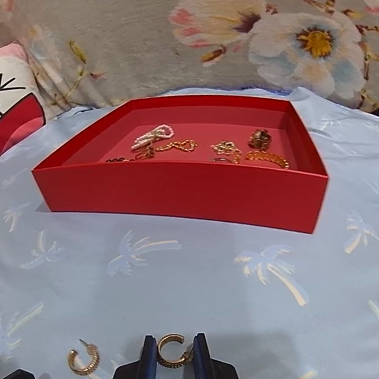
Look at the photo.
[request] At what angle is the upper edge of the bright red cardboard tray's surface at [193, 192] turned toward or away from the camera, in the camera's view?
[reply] toward the camera by 34 degrees
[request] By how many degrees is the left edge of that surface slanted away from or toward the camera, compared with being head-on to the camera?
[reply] away from the camera by 15 degrees
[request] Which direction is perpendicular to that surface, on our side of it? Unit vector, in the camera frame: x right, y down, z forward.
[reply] [-0.22, 0.54, -0.81]
